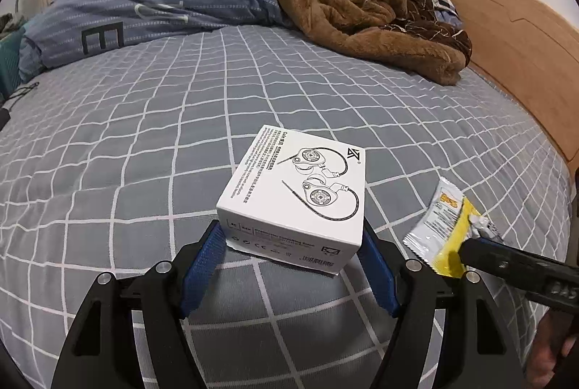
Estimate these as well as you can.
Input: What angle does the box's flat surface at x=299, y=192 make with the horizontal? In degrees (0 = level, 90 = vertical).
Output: 1 degree
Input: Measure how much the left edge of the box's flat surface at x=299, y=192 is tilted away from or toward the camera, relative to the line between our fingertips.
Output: toward by 5 degrees
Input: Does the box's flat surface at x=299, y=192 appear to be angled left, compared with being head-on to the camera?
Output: no
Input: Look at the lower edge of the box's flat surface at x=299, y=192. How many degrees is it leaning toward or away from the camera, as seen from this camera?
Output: toward by 37 degrees
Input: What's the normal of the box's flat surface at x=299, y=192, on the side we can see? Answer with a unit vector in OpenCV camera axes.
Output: x=0.11, y=-0.59, z=-0.80
